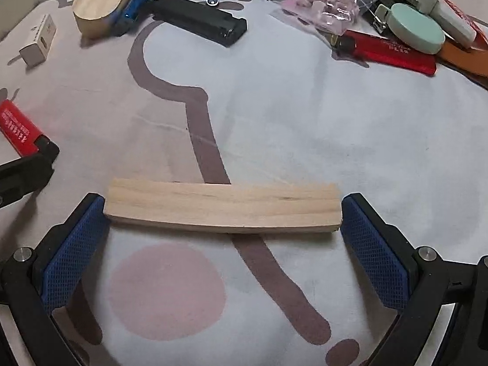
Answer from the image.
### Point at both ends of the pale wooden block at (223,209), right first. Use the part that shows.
(341,209) and (104,198)

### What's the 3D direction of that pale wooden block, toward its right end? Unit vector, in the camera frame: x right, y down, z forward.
(1.00, 0.03, -0.02)

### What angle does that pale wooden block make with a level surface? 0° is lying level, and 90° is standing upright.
1°.

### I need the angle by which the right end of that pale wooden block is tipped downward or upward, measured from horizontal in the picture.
Down by 3°.

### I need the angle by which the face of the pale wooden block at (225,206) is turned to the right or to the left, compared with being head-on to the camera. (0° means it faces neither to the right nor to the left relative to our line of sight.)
Left by 4°.

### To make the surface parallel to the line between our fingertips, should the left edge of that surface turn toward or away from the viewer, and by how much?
Turn it toward the viewer by 4°.

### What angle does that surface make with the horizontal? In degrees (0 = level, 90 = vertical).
1°.

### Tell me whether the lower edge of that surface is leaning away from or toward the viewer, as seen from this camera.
Toward.

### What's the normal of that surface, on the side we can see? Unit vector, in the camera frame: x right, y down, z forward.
(-0.01, -0.39, -0.92)

